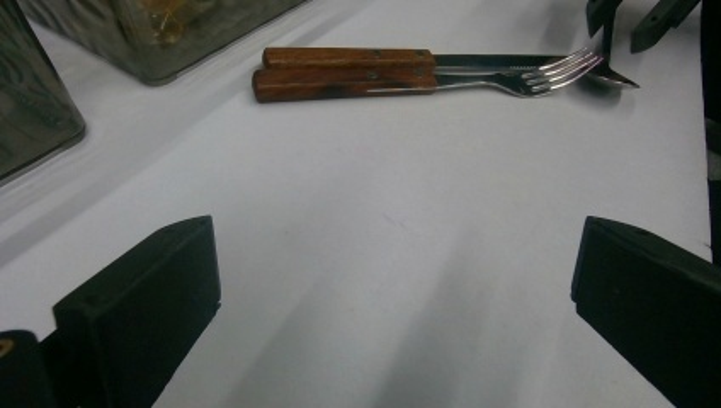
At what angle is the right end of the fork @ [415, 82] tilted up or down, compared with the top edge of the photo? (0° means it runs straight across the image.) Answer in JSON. {"direction": "none", "degrees": 0}
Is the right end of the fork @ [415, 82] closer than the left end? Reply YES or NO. NO
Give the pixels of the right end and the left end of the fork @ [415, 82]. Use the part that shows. [597, 81] and [253, 83]
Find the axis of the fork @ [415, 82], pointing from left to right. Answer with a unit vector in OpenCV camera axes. x=0.95, y=-0.10, z=0.28
